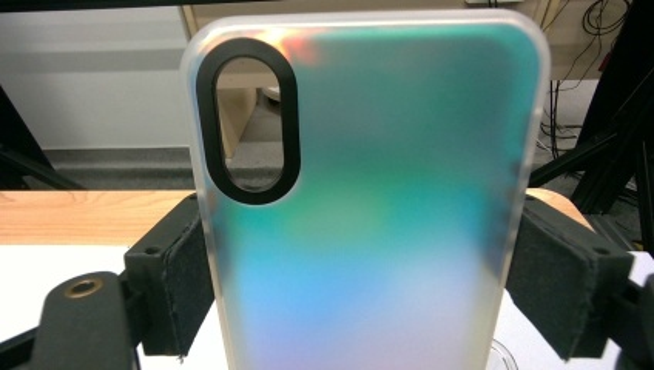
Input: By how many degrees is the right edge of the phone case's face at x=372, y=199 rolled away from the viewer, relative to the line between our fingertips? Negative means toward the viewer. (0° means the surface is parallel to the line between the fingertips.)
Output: 1
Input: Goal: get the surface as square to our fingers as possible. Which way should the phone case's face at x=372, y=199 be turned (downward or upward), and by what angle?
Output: turn it up by 6 deg
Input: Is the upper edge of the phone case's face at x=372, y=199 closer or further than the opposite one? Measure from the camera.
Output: closer
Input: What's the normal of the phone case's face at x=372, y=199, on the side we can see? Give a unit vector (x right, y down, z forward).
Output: [0.02, 0.41, -0.91]
